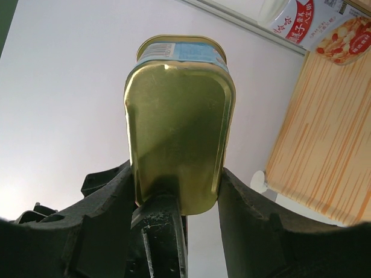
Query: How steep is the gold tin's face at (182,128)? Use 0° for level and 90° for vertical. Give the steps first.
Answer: Normal (right, down, forward): (0.00, 0.45, -0.89)
Up: (-0.90, -0.38, -0.23)
Result: 88 deg
